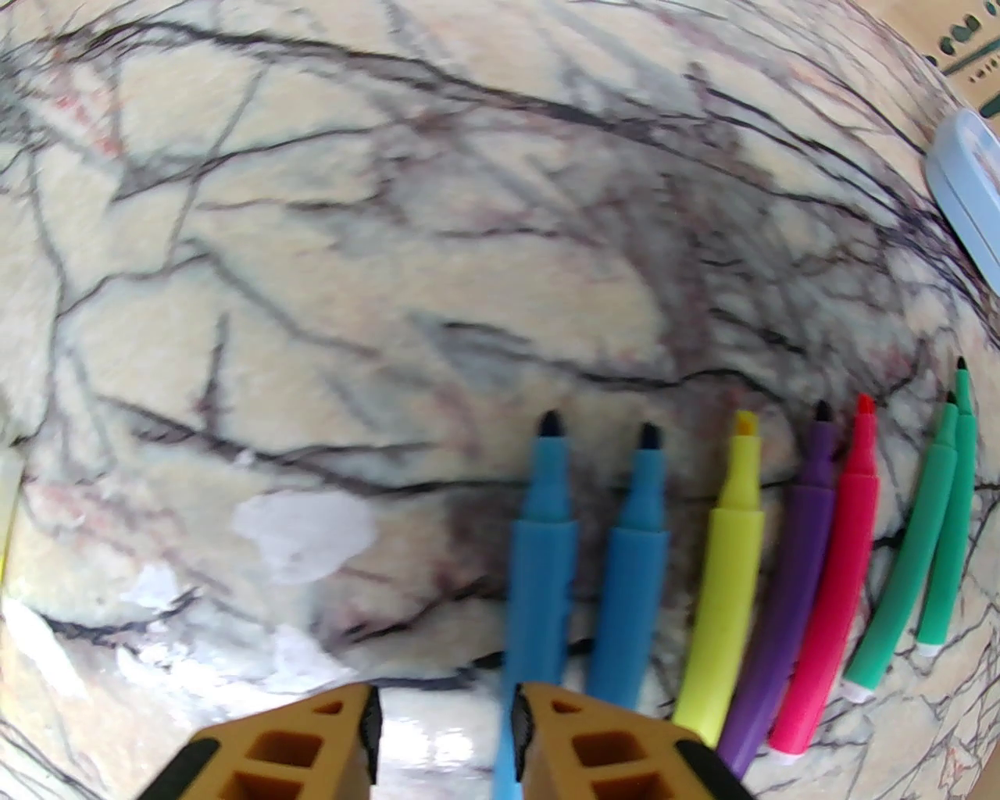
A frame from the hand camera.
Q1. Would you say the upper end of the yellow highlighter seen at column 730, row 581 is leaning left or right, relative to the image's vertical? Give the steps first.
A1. Ends: upper column 745, row 411; lower column 692, row 745
Result: Right.

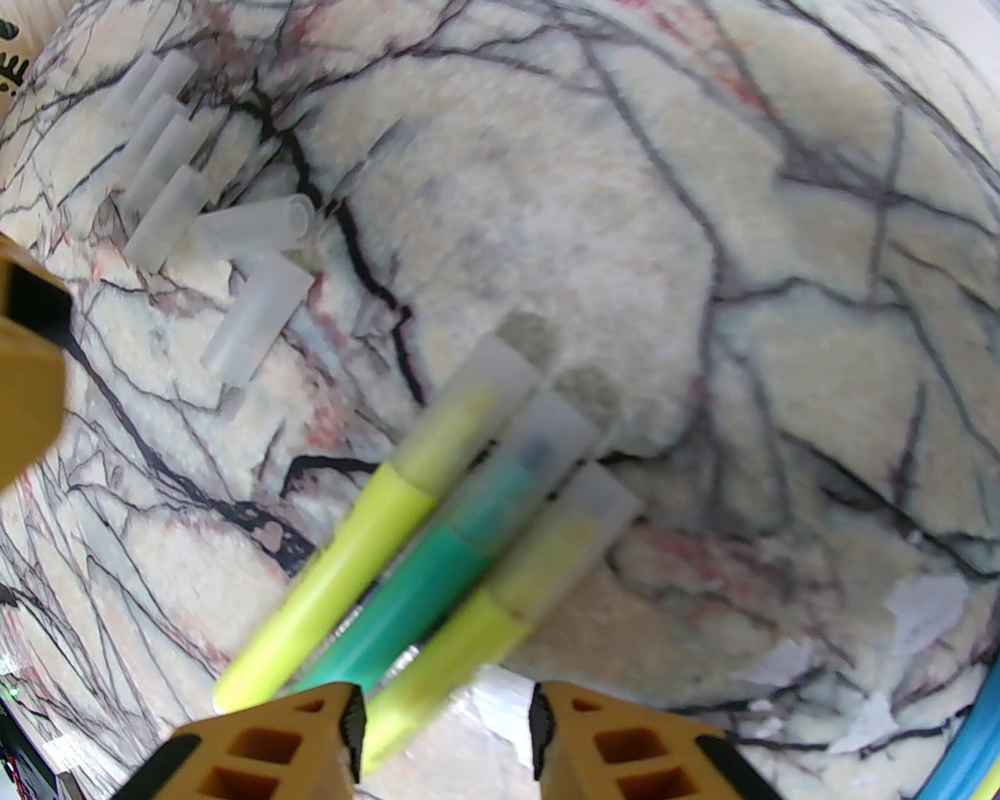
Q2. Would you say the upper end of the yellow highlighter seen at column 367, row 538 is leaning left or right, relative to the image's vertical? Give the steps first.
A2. Ends: upper column 515, row 350; lower column 223, row 716
Result: Right.

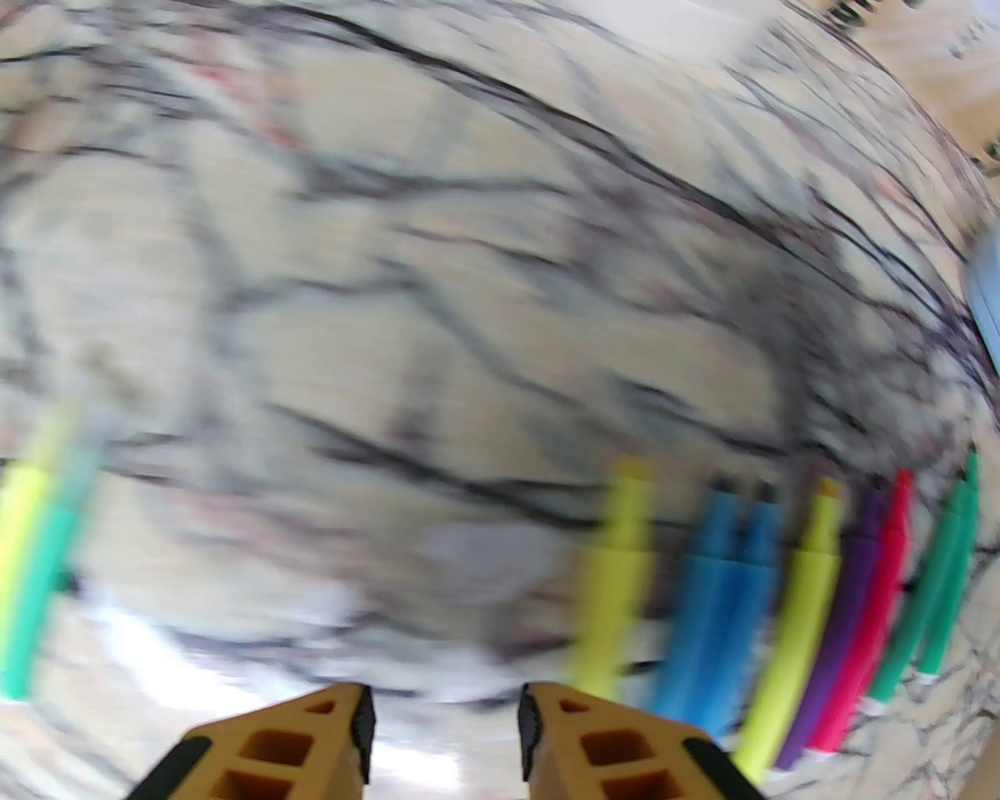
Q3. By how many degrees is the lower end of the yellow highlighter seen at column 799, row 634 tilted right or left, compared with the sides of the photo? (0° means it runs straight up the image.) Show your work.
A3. Ends: lower column 742, row 780; upper column 831, row 478
Result: Left by 16°.

